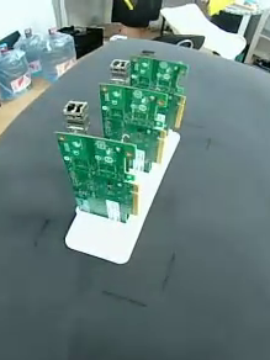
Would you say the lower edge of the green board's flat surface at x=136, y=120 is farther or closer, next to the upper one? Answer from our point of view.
Farther
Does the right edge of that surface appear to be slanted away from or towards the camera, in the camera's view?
Towards the camera
